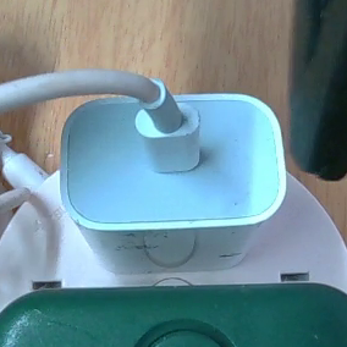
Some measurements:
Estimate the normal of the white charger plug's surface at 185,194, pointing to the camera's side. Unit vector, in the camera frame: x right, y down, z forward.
[0.02, -0.39, -0.92]
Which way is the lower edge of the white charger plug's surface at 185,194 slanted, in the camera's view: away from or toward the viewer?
toward
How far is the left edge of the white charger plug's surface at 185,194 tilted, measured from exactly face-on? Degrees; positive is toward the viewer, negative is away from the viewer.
3
